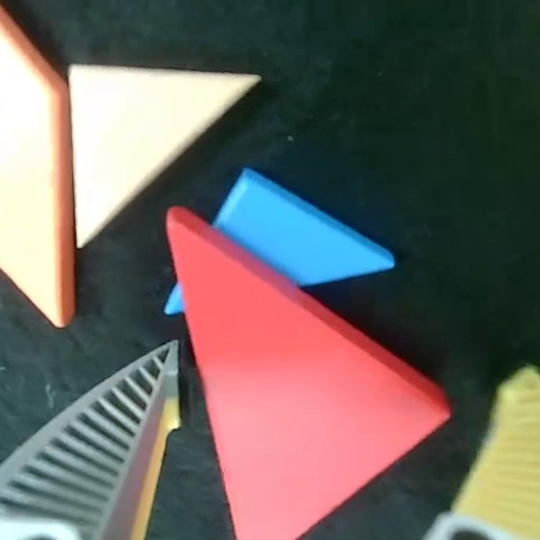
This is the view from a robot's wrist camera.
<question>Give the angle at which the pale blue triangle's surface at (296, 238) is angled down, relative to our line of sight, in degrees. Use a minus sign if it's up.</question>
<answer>21</answer>
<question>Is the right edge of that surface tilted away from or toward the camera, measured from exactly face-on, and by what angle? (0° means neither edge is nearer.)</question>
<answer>1 degree toward</answer>
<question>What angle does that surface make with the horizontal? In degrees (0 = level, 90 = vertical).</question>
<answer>7 degrees</answer>
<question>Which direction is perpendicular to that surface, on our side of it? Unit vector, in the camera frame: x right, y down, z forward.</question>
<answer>x=-0.06, y=0.42, z=-0.91</answer>
